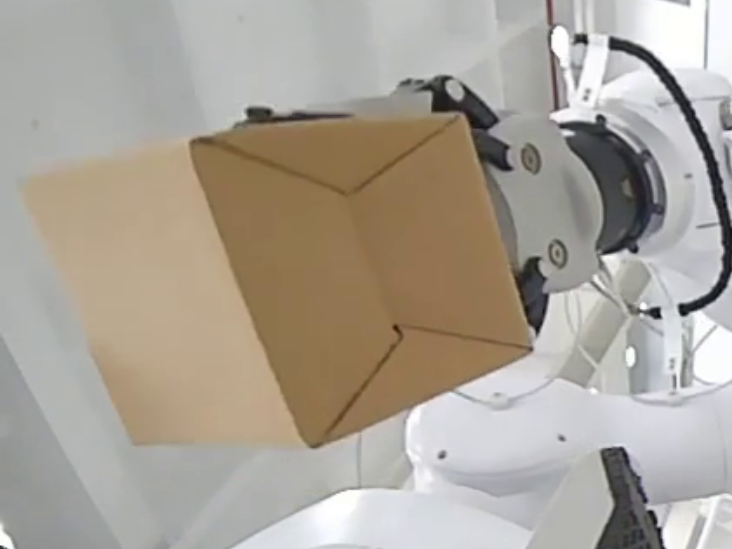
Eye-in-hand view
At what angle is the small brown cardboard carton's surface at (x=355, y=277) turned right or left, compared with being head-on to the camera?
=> Right by 36 degrees
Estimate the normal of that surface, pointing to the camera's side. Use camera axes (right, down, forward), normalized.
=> [0.60, -0.06, -0.80]
